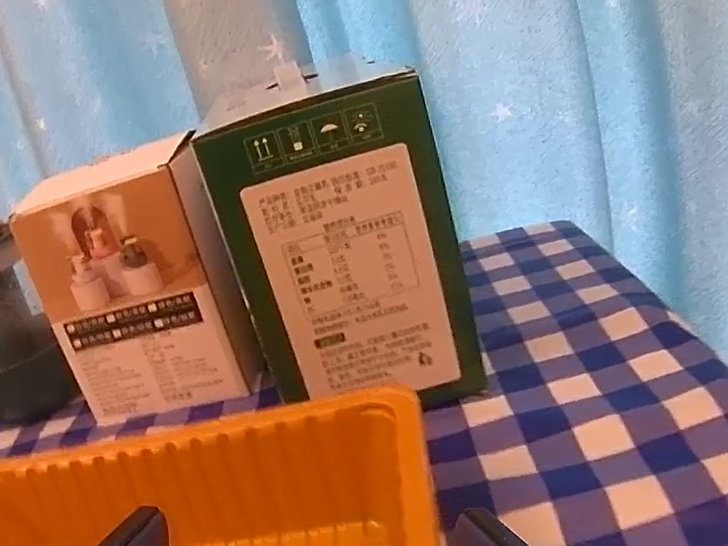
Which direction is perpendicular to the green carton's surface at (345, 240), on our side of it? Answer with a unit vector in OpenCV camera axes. [0.11, 0.34, -0.94]
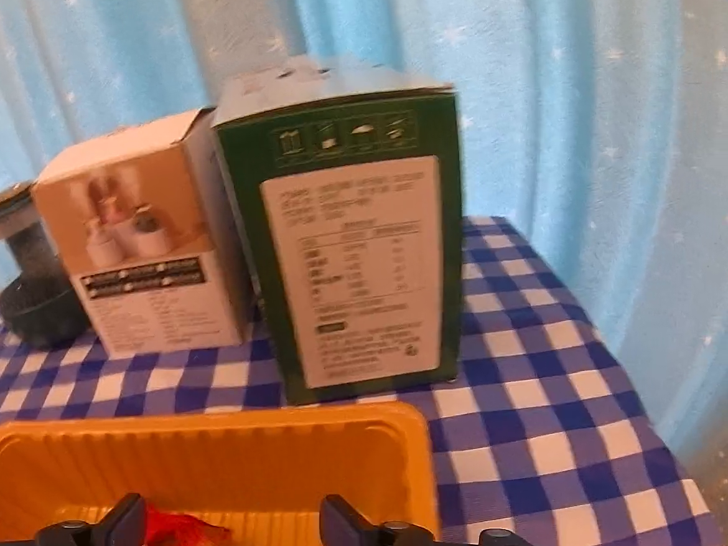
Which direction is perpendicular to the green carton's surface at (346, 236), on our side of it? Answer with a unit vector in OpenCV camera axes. [0.17, 0.49, -0.85]
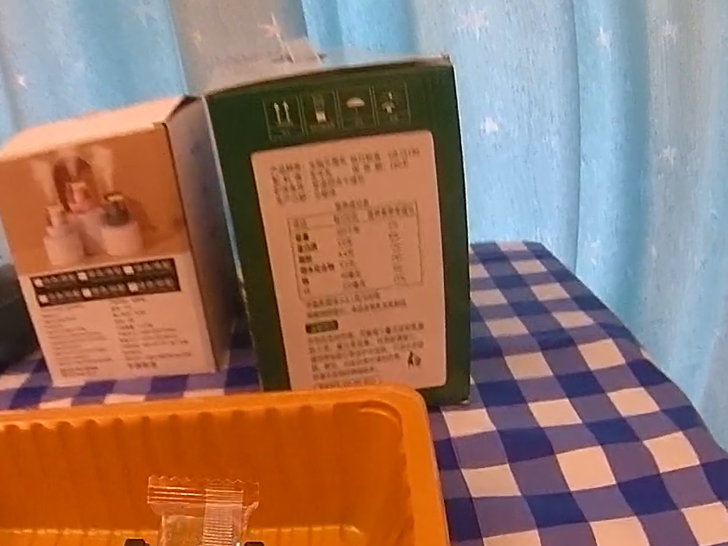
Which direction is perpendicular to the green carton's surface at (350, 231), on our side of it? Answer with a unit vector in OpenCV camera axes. [0.16, 0.36, -0.92]
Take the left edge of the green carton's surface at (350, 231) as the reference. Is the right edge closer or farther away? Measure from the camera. farther away
